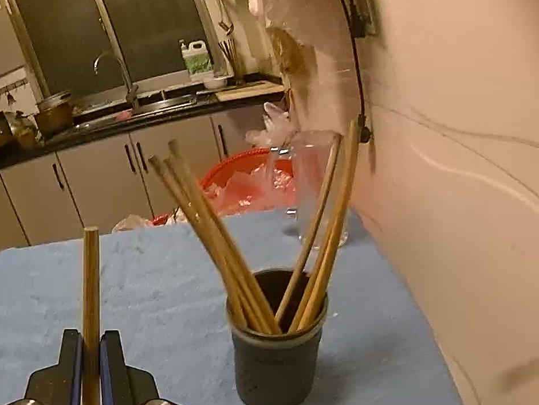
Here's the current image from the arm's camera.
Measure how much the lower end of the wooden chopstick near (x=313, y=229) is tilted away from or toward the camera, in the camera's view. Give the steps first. Ends: lower (x=276, y=322); upper (x=339, y=134)
Axis, upper to lower (right, down, forward): [-0.32, 0.95, 0.00]
Result: 2° away from the camera.
